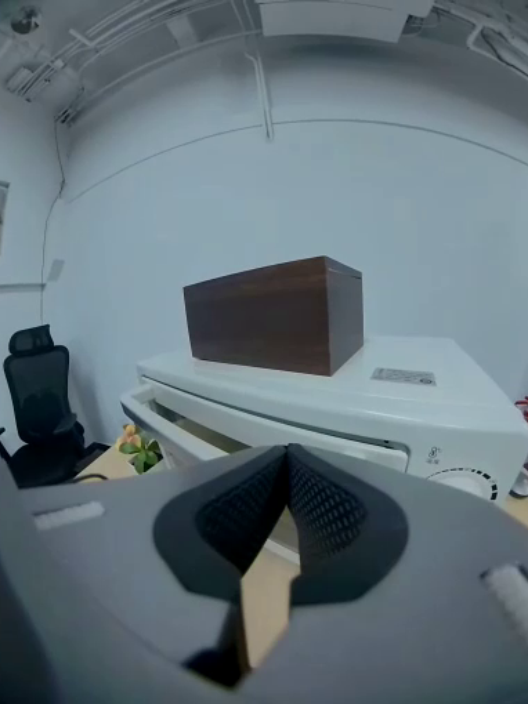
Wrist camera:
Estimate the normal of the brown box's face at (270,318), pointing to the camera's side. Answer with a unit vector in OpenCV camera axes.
[-0.62, 0.21, -0.76]
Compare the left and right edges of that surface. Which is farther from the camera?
Left.
